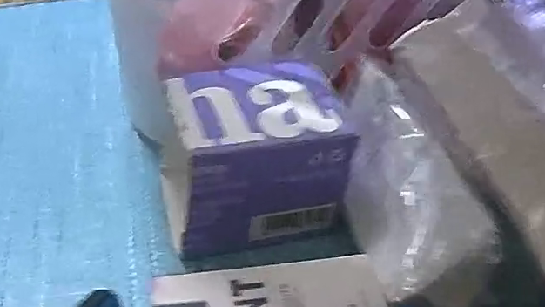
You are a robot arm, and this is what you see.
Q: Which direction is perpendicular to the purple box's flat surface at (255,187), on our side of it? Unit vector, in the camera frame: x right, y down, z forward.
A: x=0.22, y=0.61, z=-0.76
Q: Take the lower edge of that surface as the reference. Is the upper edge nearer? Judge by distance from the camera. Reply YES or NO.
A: YES
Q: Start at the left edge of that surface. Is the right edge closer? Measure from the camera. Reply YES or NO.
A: NO
